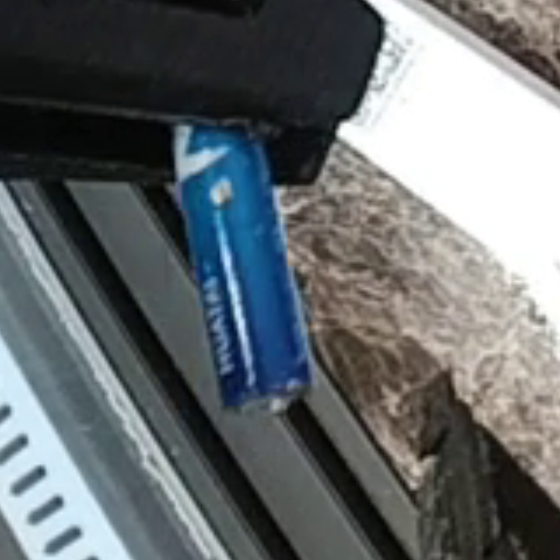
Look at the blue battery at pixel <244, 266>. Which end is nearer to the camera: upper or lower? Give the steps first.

Ends: upper <211, 121>; lower <276, 410>
Axis, lower to upper (right, down, forward): [-0.22, -0.95, 0.20]
Result: Lower.

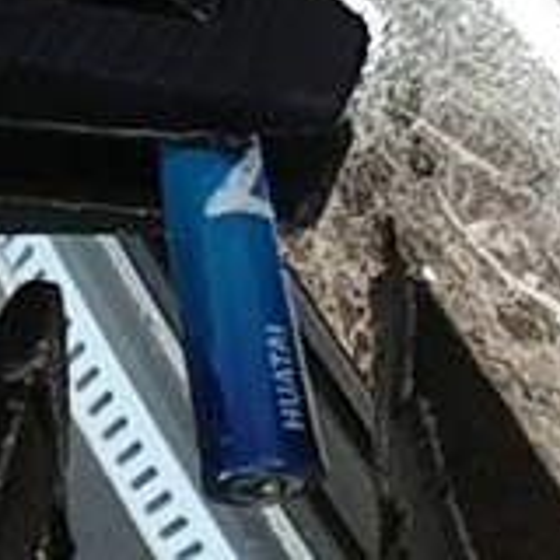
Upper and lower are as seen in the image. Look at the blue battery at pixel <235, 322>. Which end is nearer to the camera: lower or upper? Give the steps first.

Ends: upper <203, 142>; lower <268, 501>
Axis, lower to upper (right, down, forward): [-0.19, -0.95, 0.27]
Result: Lower.

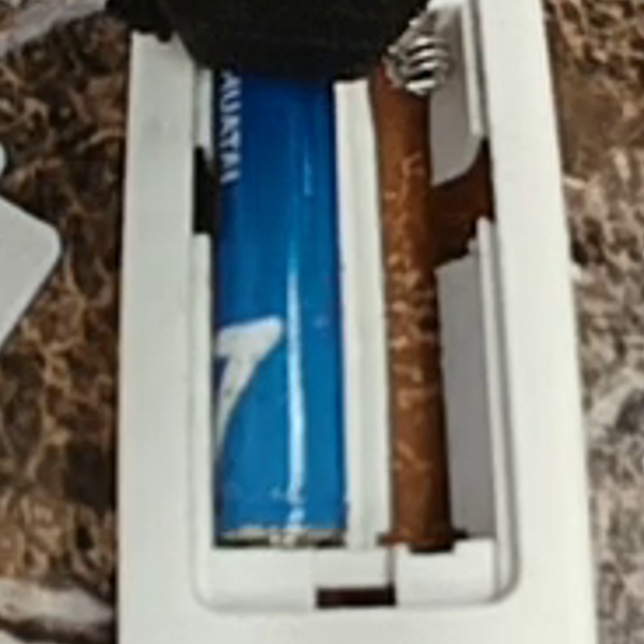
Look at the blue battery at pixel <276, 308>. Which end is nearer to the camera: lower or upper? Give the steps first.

Ends: upper <272, 73>; lower <282, 543>
Axis, lower to upper (right, down, forward): [-0.03, -0.97, 0.25]
Result: Lower.

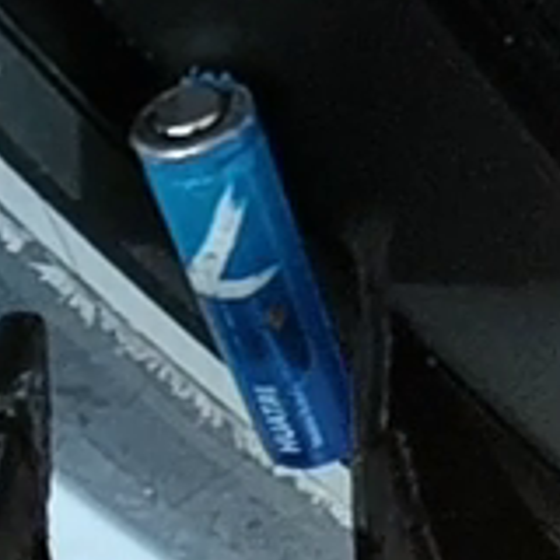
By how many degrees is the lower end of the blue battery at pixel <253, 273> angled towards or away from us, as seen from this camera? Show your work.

Ends: lower <330, 465>; upper <179, 80>
Axis, upper to lower (right, down, forward): [0.31, 0.83, 0.47]
Result: 28 degrees away.

